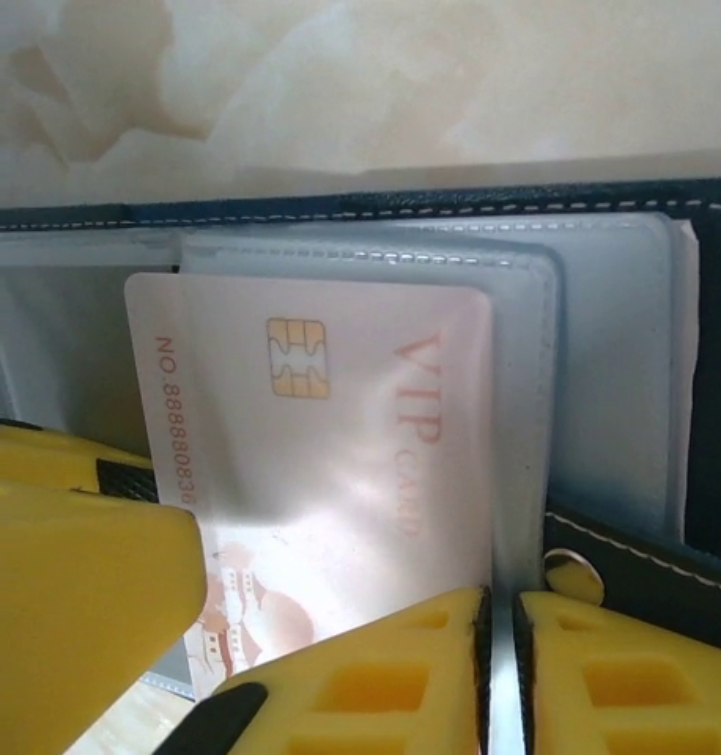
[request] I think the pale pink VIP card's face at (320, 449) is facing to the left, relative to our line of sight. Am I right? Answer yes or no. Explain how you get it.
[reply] Normal (right, down, forward): [-0.52, 0.27, -0.81]
Result: yes
